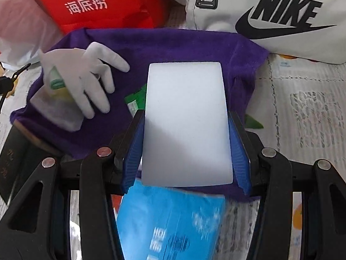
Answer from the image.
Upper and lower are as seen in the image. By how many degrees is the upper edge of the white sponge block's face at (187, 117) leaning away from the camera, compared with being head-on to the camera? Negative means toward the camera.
19
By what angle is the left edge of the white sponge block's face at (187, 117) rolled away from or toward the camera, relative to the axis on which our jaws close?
Toward by 4 degrees.
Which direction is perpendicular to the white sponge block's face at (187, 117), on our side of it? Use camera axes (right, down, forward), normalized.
[0.01, -0.26, -0.97]
